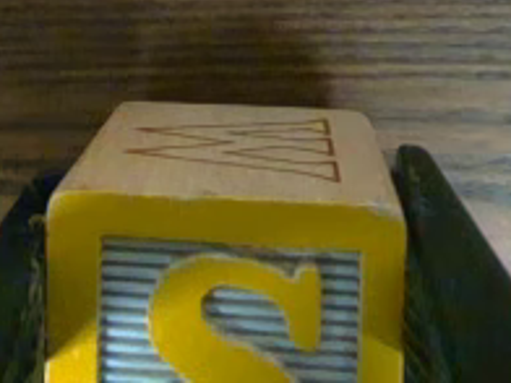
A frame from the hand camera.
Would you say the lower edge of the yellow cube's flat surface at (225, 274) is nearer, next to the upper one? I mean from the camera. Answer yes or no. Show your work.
Normal (right, down, forward): x=0.00, y=0.35, z=-0.94
Result: No

